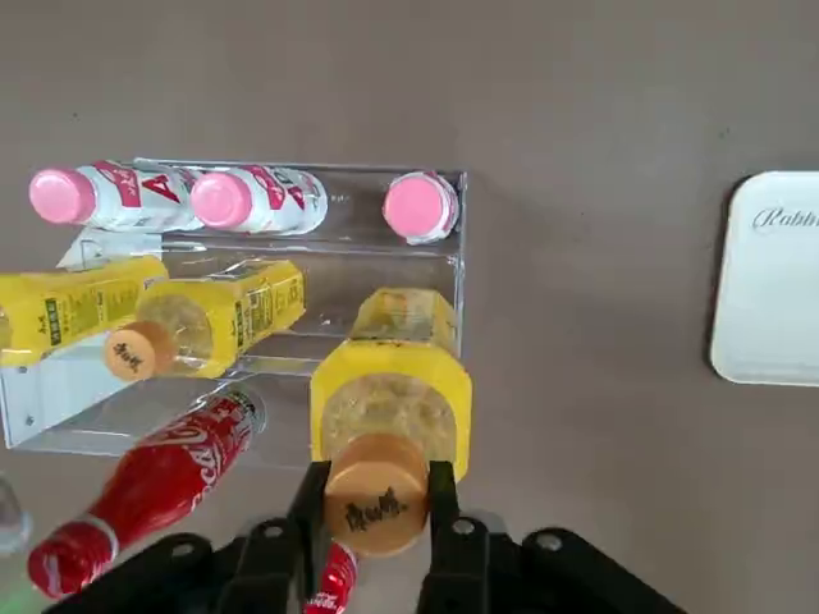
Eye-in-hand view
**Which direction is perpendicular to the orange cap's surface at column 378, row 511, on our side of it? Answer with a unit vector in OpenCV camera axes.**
(0.00, 0.12, -0.99)

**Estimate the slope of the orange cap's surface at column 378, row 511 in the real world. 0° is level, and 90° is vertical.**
7°

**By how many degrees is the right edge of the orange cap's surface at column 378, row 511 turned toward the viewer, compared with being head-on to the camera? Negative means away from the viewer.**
4

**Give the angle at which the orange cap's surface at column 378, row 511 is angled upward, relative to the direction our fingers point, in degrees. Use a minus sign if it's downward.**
-1

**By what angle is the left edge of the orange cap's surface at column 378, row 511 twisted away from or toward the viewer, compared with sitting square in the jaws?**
0°

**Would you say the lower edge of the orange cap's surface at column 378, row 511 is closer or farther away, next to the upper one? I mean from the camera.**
Farther away

